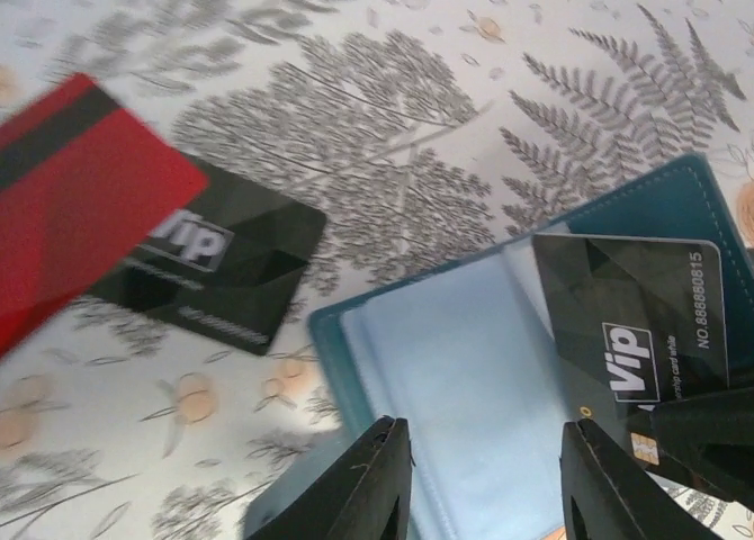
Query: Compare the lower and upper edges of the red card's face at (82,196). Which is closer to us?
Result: The lower edge.
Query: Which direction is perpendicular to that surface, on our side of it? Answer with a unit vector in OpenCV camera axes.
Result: (0.09, -0.17, -0.98)
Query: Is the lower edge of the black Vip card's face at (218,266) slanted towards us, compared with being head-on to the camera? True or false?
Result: True.
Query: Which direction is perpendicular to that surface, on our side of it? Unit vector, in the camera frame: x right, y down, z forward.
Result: (0.09, -0.17, -0.98)
